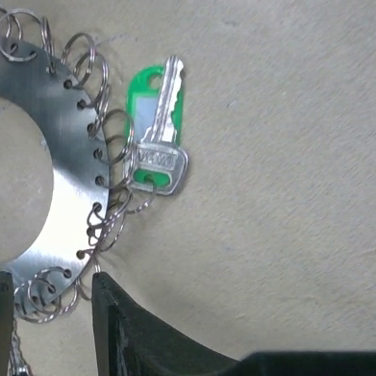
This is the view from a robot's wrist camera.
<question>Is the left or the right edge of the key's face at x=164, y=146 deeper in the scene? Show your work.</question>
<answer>Normal (right, down, forward): x=-0.16, y=0.01, z=-0.99
Result: Left.</answer>
